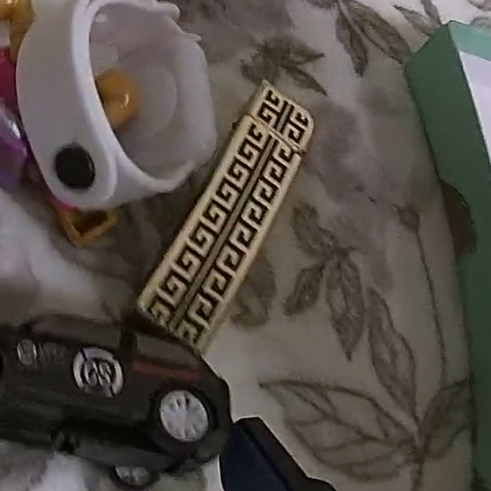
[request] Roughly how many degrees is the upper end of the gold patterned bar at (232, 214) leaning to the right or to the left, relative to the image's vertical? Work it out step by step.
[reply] Ends: upper (288, 93); lower (169, 333)
Result: right by 26 degrees
